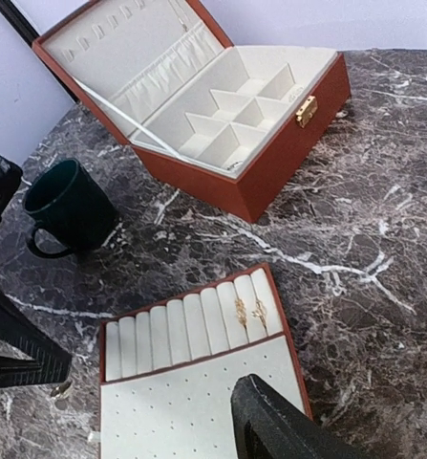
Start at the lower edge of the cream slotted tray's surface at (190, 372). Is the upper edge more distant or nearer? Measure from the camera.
more distant

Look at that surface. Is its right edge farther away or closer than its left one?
closer

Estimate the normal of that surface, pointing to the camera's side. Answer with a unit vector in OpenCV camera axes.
x=-0.34, y=-0.61, z=-0.71

